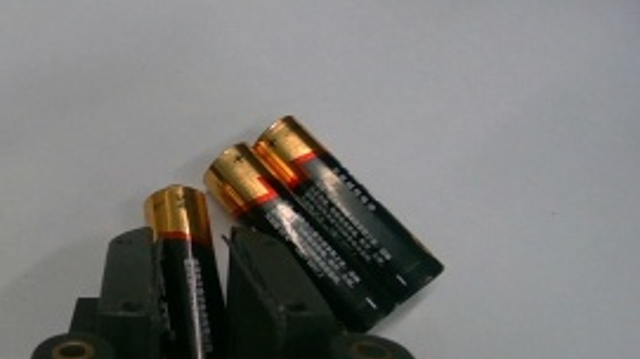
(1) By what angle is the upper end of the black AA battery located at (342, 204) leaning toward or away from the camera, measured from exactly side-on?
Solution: Away from the camera by 8 degrees.
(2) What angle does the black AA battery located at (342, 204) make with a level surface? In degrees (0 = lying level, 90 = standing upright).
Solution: 1 degree.
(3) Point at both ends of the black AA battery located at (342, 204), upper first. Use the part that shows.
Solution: (267, 128) and (422, 286)
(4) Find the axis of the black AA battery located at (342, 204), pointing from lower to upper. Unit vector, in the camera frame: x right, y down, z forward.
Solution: x=-0.67, y=-0.71, z=0.20
